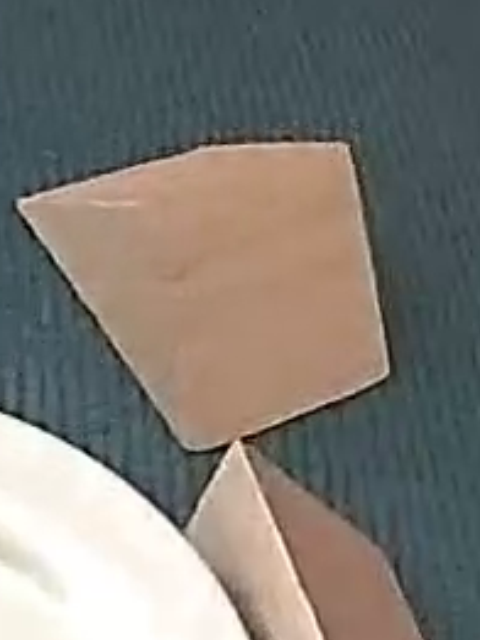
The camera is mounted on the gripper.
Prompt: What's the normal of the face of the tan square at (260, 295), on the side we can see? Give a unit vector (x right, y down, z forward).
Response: x=0.54, y=0.13, z=-0.83

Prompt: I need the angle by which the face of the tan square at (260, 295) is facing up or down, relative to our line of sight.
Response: Down by 8 degrees.

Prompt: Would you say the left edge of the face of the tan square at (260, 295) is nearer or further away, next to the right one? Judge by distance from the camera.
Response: Nearer.

